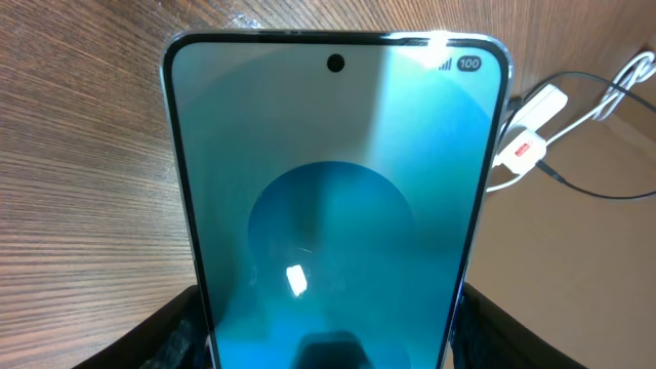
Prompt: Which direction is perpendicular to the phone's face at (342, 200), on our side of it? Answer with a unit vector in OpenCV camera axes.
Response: x=0.01, y=0.35, z=-0.94

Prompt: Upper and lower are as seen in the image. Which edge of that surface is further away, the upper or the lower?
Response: Lower

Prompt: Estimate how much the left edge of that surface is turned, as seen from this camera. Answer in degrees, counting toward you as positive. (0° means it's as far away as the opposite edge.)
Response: 3

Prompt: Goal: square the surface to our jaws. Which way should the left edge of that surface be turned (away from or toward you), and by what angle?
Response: Turn it away from me by 1 deg

